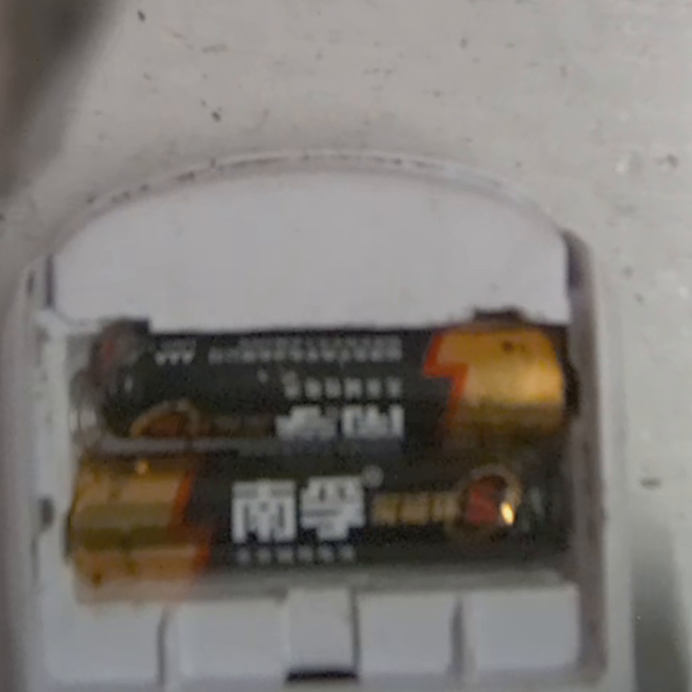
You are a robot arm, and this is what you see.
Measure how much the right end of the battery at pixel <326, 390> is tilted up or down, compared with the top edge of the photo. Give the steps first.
Ends: right <575, 382>; left <80, 397>
Result: 2° up
